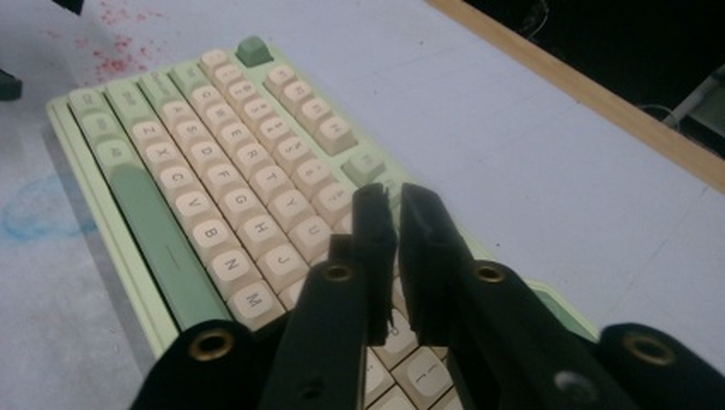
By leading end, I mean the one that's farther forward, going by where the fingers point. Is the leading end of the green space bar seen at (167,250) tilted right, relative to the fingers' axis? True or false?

false

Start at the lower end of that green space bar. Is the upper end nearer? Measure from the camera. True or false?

false

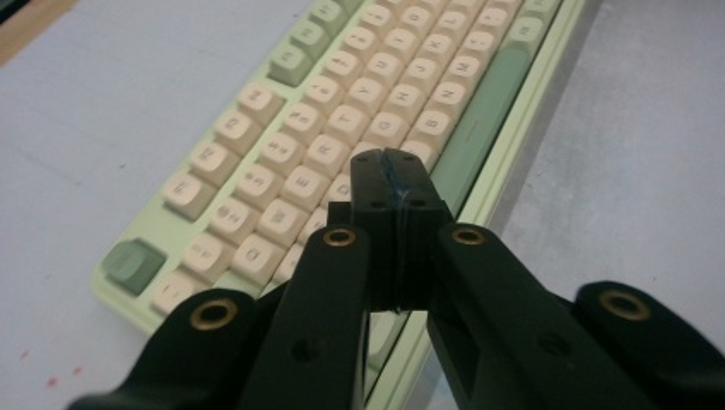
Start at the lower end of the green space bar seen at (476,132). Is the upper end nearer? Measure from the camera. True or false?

false

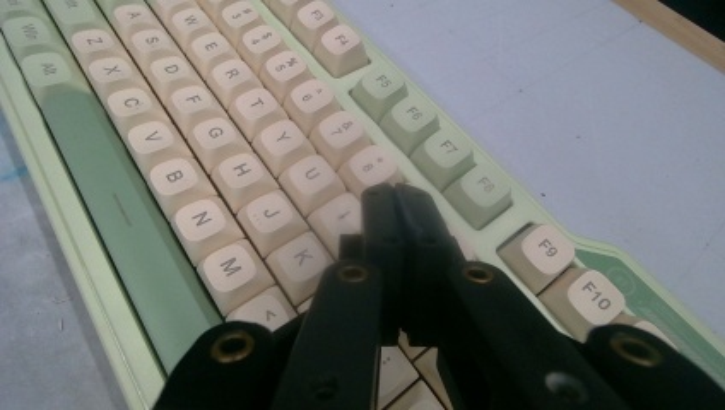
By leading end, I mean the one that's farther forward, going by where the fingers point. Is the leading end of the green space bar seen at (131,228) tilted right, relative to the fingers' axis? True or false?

false

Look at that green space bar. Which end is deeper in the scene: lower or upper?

upper

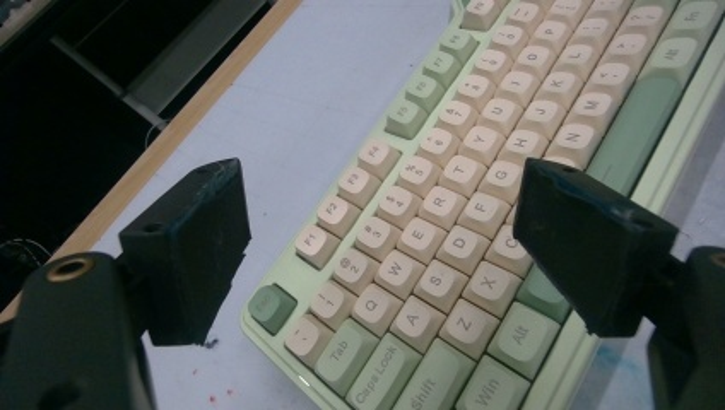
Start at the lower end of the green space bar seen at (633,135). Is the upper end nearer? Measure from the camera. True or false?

false

